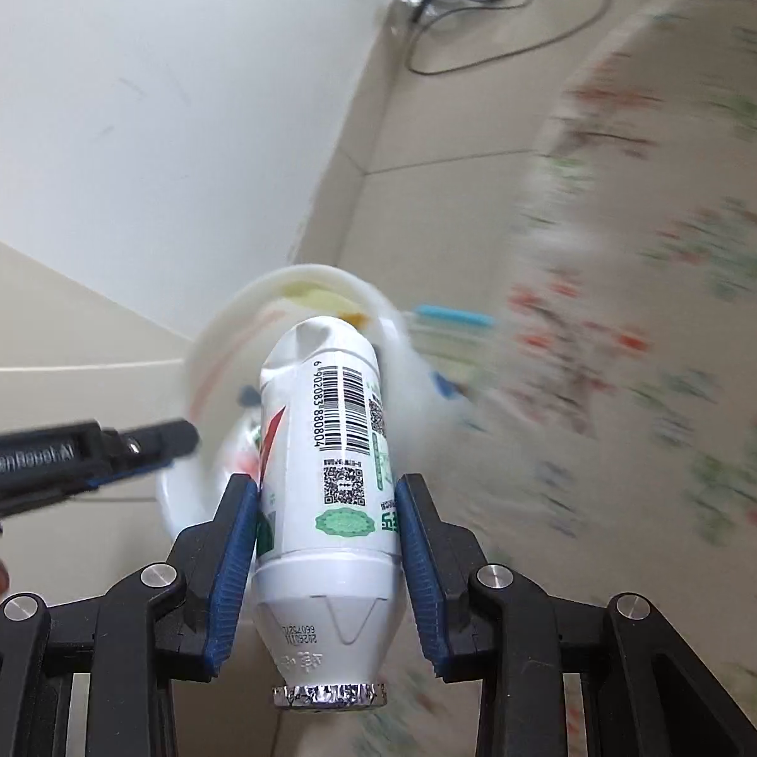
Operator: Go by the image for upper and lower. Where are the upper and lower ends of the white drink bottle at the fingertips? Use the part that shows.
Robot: x=315, y=316 and x=332, y=709
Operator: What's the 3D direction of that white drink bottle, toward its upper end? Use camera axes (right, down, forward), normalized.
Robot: (-0.12, -0.76, 0.63)
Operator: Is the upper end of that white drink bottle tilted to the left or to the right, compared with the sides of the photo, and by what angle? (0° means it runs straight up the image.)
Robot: To the left by 2 degrees.
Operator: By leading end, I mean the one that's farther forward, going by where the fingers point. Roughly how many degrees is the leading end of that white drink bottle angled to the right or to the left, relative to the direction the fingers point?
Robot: To the left by 3 degrees.
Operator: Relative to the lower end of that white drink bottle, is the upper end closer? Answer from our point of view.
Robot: No.
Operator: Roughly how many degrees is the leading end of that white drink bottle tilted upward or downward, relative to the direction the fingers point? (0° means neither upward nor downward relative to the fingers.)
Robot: Upward by 32 degrees.
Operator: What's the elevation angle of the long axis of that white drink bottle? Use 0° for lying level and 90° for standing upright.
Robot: 14 degrees.
